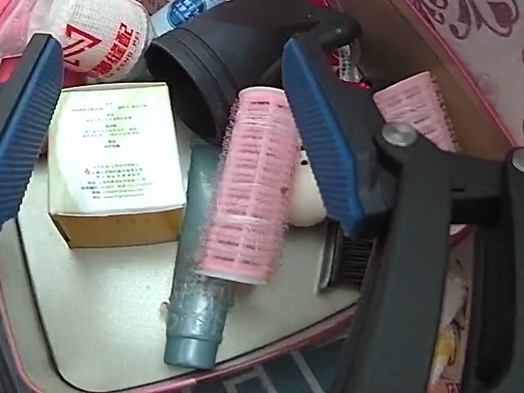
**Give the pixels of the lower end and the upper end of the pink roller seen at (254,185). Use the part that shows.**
(234,281) and (270,87)

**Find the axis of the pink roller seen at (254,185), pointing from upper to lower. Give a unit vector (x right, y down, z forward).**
[-0.14, 0.97, -0.19]

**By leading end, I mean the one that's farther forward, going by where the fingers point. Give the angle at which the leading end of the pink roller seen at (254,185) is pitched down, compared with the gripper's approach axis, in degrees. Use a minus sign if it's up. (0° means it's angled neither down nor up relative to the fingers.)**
-32

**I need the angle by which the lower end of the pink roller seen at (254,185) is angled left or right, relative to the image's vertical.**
10 degrees left

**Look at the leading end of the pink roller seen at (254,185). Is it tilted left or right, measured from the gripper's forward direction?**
right

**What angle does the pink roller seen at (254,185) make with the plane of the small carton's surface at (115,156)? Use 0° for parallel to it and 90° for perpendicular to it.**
10 degrees

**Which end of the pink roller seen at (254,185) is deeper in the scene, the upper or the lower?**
upper

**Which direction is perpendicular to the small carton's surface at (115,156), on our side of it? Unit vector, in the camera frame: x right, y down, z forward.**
[0.18, -0.34, -0.92]

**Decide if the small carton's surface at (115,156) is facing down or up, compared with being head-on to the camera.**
up

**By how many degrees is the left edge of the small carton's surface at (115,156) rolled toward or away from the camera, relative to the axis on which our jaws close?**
1 degree toward

